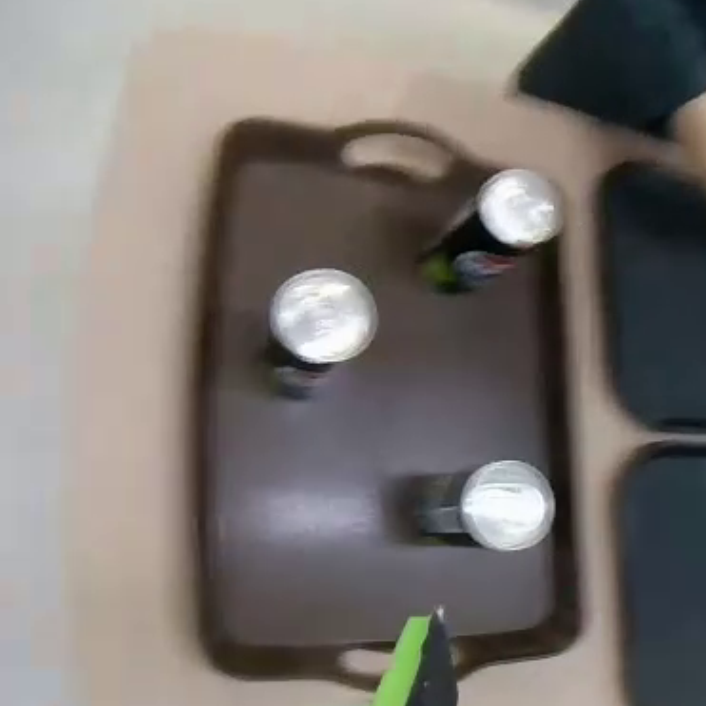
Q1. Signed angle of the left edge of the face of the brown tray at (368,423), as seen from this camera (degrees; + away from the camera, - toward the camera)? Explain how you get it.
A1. Normal (right, down, forward): x=0.20, y=-0.23, z=-0.95
Result: -13

